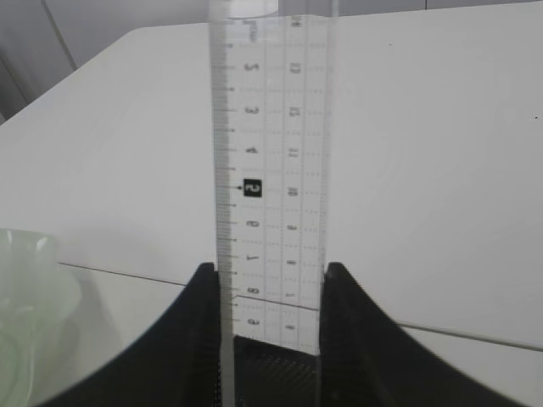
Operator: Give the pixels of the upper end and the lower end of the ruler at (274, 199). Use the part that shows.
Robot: (273, 0) and (276, 404)
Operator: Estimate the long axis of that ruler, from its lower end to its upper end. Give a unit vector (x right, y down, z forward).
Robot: x=-0.01, y=-0.95, z=-0.30
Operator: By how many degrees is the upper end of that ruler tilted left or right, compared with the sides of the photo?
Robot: 0°.
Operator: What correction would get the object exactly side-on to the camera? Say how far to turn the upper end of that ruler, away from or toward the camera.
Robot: Turn it away from the camera by 21°.
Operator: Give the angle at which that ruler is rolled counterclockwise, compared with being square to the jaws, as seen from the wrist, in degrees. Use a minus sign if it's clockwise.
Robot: 1
